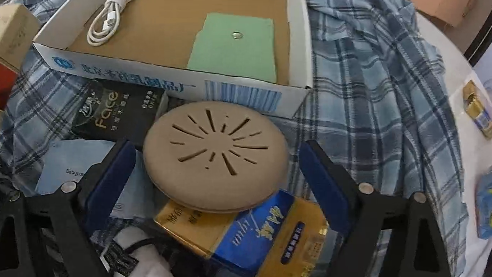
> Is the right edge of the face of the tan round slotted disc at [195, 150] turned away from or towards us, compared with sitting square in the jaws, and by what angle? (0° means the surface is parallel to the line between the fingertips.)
Away by 5°
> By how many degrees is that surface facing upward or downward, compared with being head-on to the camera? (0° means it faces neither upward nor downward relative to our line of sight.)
Up by 36°
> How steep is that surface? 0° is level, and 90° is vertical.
20°
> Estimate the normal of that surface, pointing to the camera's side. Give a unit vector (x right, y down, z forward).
x=0.19, y=-0.64, z=-0.74
